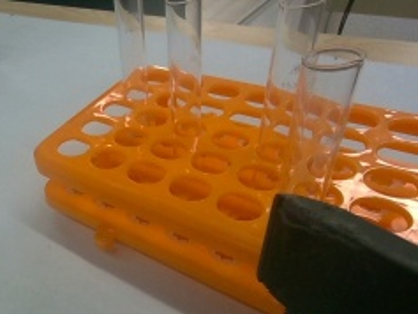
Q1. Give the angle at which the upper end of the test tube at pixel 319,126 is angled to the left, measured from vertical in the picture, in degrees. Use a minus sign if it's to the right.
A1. -12

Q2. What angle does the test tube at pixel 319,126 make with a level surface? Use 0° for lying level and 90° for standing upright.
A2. 81°.

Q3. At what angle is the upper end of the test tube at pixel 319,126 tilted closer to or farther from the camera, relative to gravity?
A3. 3° closer.

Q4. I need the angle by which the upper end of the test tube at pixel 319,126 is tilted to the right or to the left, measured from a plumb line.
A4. 8° left.

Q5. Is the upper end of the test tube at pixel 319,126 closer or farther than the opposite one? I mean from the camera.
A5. Closer.

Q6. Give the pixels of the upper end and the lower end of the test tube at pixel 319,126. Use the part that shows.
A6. 336,47 and 305,198

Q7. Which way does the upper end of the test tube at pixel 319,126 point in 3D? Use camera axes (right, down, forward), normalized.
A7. (-0.03, -0.80, -0.60)

